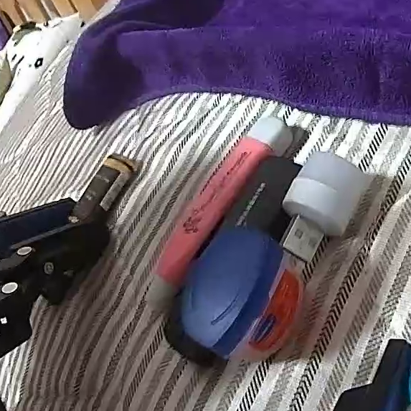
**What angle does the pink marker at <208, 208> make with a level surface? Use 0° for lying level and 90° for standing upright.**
1°

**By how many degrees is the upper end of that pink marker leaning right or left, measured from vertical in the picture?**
right by 34°

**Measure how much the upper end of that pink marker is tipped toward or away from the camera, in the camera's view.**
away from the camera by 9°

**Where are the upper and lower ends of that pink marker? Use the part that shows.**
<276, 116> and <149, 305>

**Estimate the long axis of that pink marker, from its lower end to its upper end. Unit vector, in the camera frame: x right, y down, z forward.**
(0.58, -0.80, 0.14)

